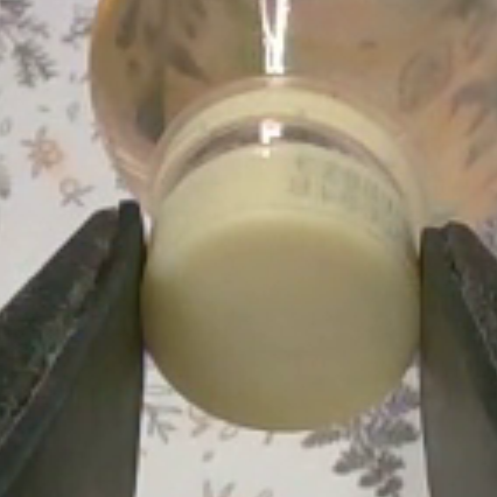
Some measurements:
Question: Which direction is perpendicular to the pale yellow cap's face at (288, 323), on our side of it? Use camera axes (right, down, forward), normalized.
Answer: [0.00, 0.54, -0.84]

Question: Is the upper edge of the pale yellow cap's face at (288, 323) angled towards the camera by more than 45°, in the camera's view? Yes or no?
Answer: No.

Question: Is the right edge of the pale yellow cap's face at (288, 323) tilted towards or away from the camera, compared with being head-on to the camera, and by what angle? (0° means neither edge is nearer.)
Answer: 2° away.

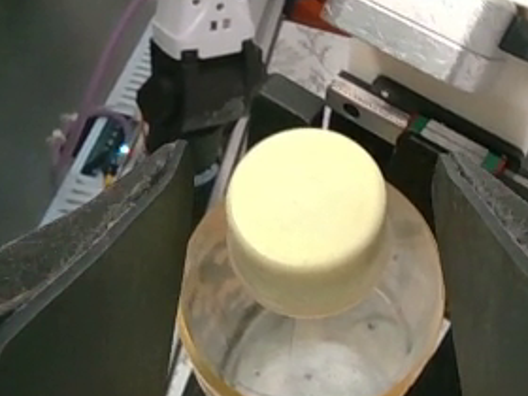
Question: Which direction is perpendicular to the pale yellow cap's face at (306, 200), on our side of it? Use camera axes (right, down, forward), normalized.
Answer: [-0.06, -0.44, -0.89]

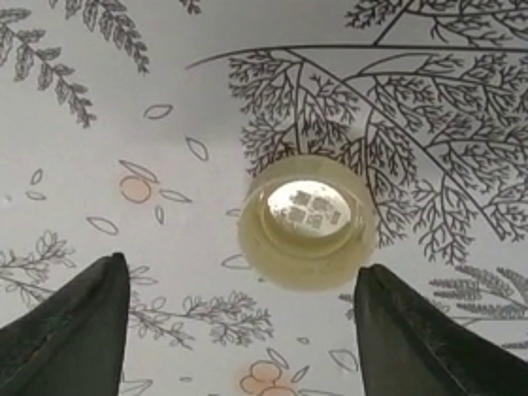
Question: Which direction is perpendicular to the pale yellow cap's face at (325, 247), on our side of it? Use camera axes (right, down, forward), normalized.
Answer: [-0.10, 0.52, -0.85]

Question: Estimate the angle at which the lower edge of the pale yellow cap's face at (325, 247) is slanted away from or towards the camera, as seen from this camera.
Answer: 35° away.

